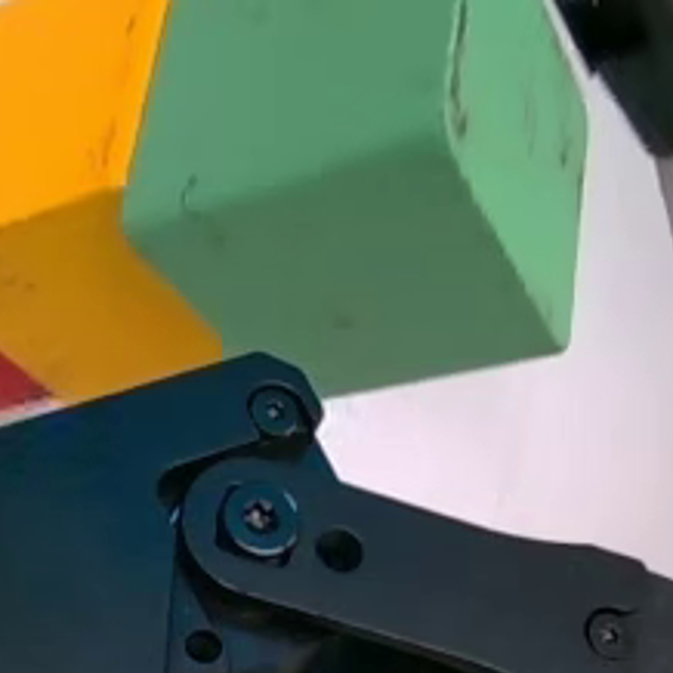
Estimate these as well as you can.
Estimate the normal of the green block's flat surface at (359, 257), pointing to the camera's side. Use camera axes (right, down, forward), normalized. x=-0.13, y=0.85, z=-0.52
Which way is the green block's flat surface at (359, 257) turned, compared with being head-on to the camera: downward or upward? down
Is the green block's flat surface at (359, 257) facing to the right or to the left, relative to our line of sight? left
